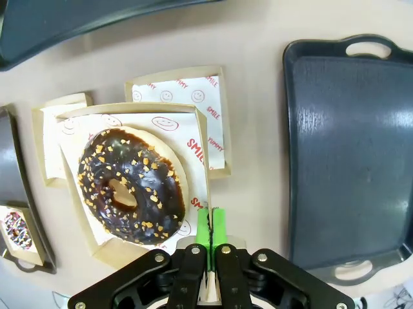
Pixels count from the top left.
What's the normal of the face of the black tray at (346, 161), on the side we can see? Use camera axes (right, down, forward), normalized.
x=-0.10, y=0.22, z=-0.97
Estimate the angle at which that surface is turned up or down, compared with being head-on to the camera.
17 deg down.
